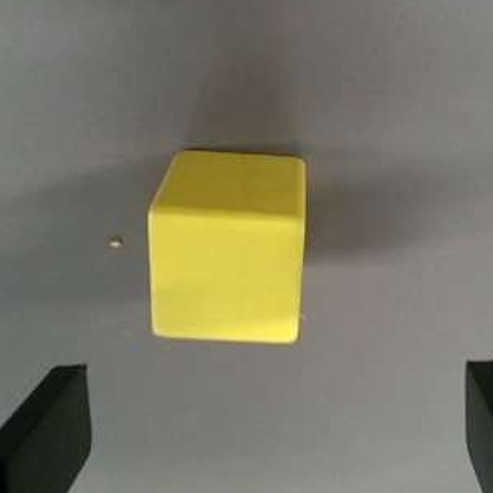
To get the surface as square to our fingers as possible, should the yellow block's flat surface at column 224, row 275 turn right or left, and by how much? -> 0°
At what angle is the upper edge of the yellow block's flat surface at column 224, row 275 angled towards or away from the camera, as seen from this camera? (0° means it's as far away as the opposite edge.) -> towards the camera by 33°
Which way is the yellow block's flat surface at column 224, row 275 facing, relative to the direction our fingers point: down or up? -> down
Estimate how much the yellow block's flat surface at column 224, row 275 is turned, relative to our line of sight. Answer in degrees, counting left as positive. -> 8
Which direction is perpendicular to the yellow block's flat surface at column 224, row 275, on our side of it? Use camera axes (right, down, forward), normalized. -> x=-0.09, y=0.50, z=-0.86
